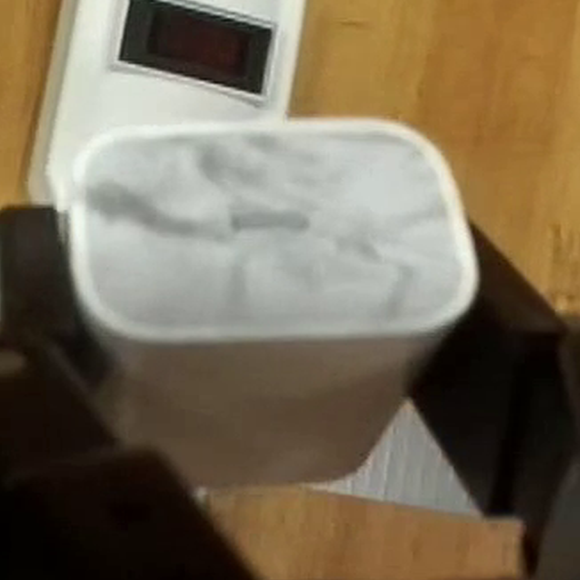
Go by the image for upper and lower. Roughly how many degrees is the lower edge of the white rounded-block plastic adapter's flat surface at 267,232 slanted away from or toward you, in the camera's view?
31° toward.
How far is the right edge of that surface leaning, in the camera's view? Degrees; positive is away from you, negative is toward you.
14
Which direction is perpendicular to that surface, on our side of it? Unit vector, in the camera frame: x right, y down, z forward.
(0.23, -0.46, -0.86)
